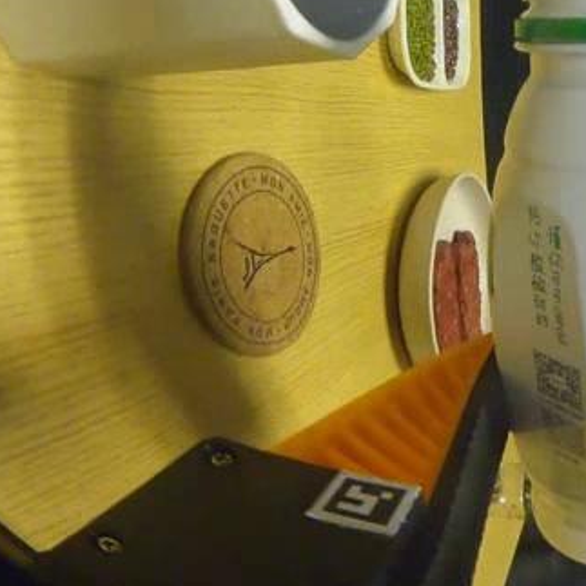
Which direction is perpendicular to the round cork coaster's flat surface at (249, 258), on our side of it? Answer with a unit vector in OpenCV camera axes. [0.82, 0.04, -0.57]
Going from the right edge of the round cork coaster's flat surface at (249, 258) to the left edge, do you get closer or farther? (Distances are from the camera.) Closer.
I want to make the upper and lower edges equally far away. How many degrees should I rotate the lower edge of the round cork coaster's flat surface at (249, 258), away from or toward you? Turn it 2 deg toward me.
